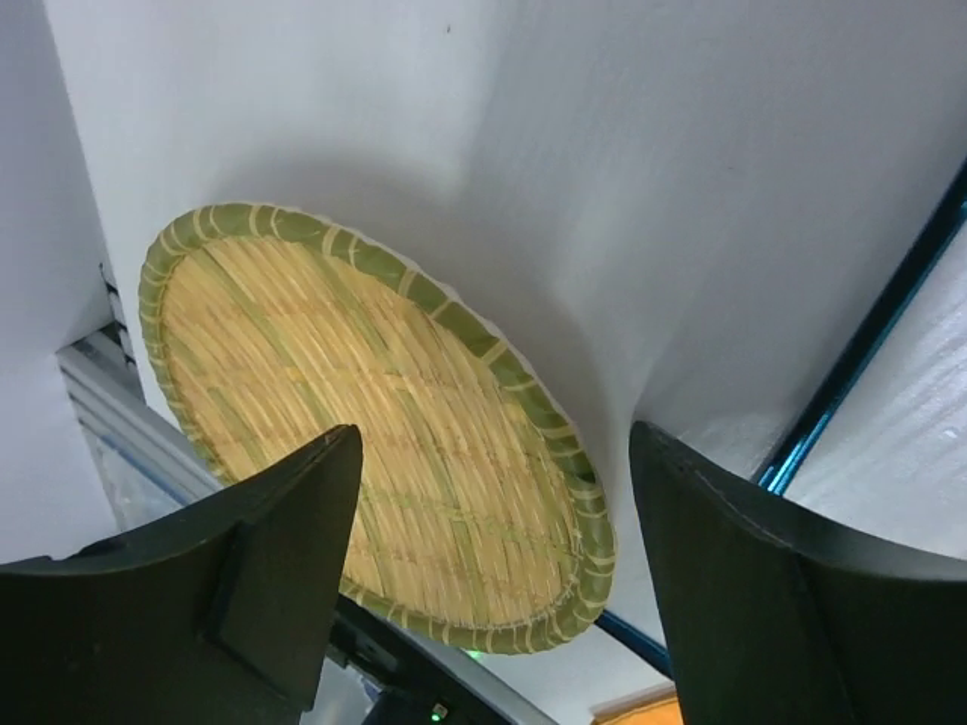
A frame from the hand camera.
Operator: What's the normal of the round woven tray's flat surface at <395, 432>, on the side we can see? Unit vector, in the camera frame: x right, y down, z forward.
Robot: x=-0.44, y=0.52, z=-0.73
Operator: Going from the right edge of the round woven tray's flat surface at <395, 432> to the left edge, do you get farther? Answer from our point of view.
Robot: yes
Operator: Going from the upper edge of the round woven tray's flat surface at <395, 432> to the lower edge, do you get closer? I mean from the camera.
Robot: no
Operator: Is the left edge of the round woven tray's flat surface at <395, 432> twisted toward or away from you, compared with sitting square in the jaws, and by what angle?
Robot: away from me by 25°
